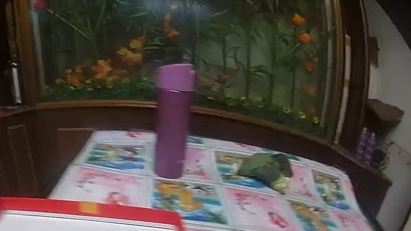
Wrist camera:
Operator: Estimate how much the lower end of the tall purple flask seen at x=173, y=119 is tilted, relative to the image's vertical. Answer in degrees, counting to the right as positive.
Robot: -4
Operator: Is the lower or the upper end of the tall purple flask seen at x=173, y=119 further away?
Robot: the lower end
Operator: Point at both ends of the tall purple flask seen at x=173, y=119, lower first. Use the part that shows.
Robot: x=168, y=178 and x=175, y=62
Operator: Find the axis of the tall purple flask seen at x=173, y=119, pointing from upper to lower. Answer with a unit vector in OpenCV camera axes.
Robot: [-0.15, 0.97, 0.21]
